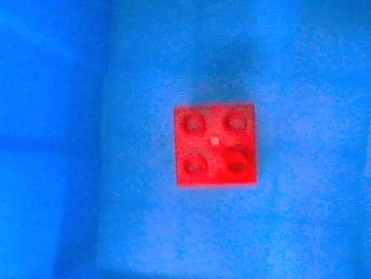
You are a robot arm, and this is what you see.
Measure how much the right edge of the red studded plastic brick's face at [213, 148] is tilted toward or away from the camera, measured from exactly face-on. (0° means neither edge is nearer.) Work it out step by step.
Normal (right, down, forward): [-0.15, 0.05, -0.99]
Result: 5° toward the camera
